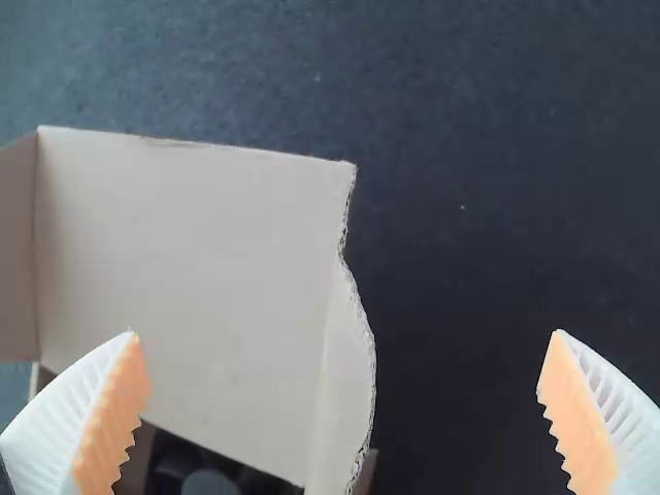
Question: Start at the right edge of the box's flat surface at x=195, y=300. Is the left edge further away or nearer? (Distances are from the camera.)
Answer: Further away

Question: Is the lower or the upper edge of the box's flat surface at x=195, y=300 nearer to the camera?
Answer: The upper edge

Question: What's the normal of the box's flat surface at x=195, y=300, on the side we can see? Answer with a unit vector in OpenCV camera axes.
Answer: (-0.39, 0.17, -0.91)

